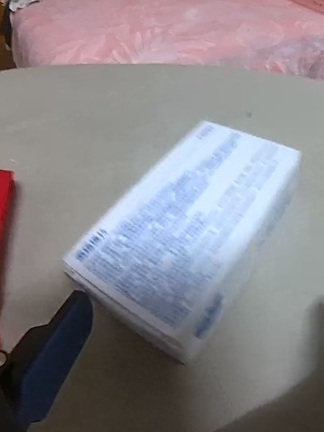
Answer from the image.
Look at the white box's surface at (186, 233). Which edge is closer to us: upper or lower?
The lower edge.
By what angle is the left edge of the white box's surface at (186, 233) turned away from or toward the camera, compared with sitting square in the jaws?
0°.
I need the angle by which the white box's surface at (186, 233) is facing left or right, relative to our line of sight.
Left by 5°.
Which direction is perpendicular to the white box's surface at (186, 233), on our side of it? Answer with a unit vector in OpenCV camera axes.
x=-0.14, y=-0.60, z=-0.79
